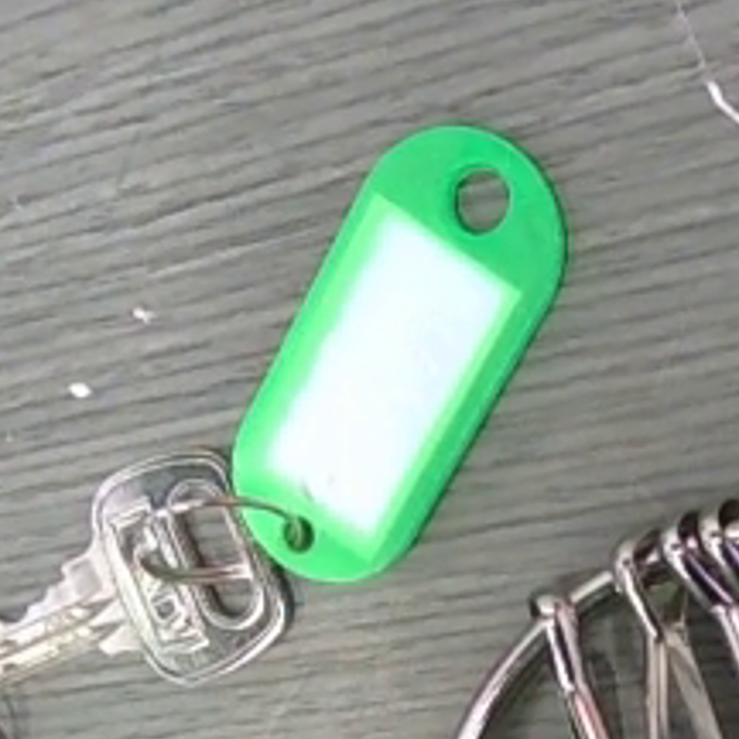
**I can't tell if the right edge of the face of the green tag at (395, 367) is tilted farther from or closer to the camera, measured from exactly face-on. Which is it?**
closer

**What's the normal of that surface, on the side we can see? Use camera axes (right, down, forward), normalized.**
[-0.40, -0.03, -0.92]

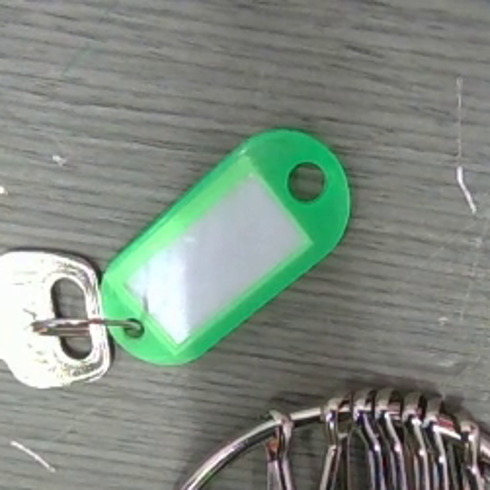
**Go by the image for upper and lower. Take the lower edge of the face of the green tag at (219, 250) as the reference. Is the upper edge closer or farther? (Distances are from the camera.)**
closer

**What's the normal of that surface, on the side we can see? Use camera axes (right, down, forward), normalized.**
[-0.09, 0.20, -0.98]

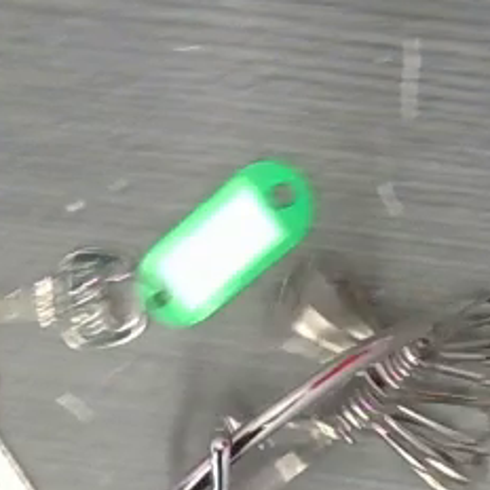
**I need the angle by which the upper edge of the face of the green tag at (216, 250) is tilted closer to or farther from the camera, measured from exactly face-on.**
farther by 3 degrees

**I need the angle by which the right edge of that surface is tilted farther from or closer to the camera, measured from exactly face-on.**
closer by 4 degrees

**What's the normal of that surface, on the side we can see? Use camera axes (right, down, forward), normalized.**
[-0.04, -0.06, -1.00]

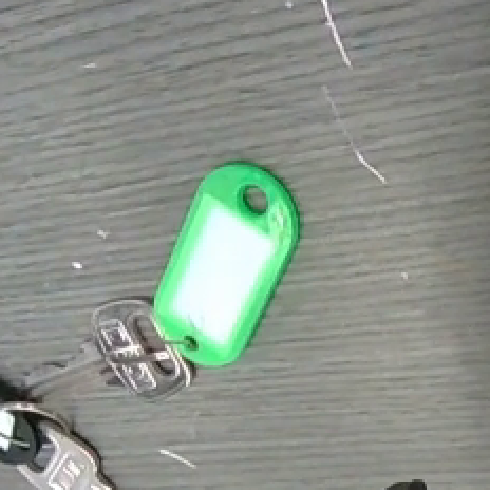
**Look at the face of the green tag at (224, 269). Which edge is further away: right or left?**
left

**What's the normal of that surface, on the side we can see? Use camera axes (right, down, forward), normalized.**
[-0.51, 0.29, -0.81]

